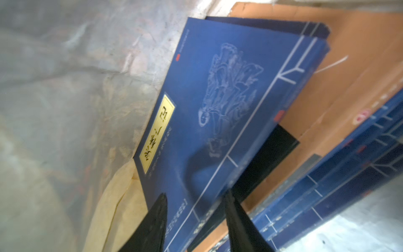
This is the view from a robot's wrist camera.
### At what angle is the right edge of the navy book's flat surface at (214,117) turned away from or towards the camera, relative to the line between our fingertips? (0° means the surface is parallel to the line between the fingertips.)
46 degrees towards the camera

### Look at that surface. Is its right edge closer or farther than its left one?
Closer

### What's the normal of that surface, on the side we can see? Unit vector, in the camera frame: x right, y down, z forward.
(-0.70, -0.12, -0.70)

